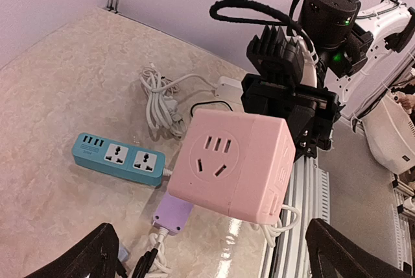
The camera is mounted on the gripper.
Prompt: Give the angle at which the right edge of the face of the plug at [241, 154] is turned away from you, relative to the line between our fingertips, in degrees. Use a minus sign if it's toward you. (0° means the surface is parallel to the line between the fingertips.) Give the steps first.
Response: Normal (right, down, forward): (-0.43, -0.37, -0.82)
Line between the fingertips: (1.00, -0.02, -0.01)
Result: -25

